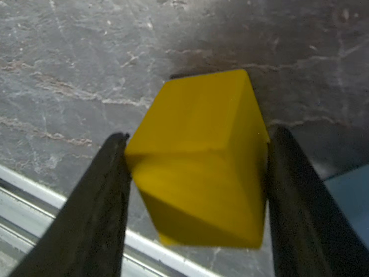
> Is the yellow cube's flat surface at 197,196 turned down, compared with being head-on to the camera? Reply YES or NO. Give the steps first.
Normal (right, down, forward): [-0.28, 0.64, -0.71]
Result: YES
